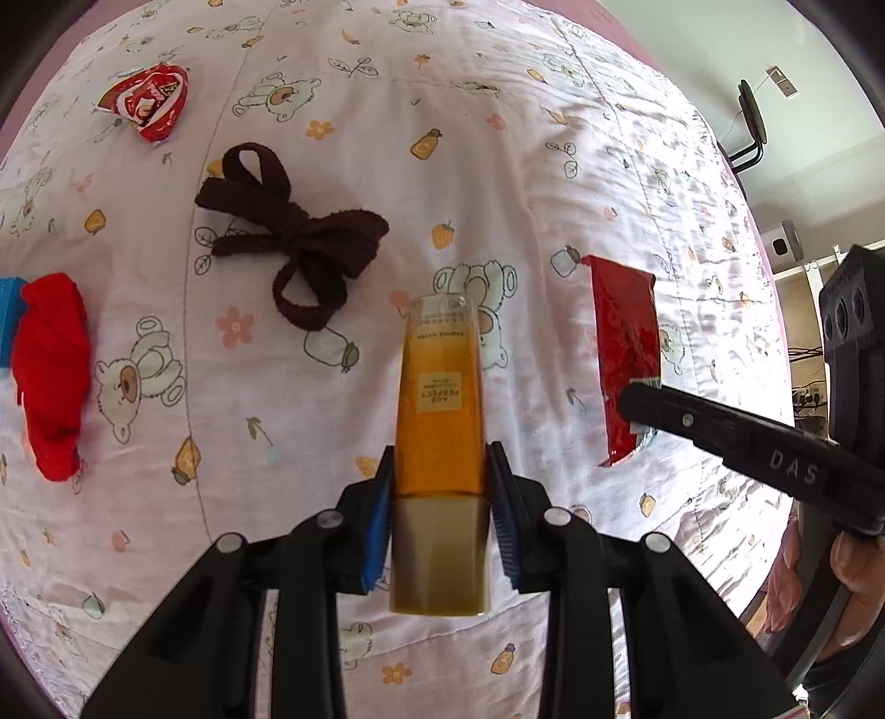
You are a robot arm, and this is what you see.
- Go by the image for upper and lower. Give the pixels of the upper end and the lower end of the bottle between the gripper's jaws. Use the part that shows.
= (440,293) and (441,616)
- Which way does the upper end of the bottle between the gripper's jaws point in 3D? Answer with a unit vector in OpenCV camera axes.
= x=-0.01, y=-0.87, z=0.49
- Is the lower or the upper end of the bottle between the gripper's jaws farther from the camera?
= the upper end
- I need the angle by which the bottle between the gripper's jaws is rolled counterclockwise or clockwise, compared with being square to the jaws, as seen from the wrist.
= 0°
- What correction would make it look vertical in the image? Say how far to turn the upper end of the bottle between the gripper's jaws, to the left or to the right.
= 0°
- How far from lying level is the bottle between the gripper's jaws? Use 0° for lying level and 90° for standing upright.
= 20°
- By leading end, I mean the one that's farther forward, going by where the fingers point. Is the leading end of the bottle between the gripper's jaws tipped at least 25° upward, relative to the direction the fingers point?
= yes
